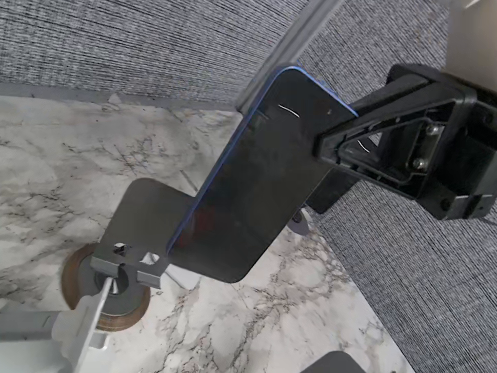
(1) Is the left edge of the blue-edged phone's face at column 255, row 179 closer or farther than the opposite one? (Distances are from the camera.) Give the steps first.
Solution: Normal (right, down, forward): [0.19, 0.60, -0.77]
Result: closer
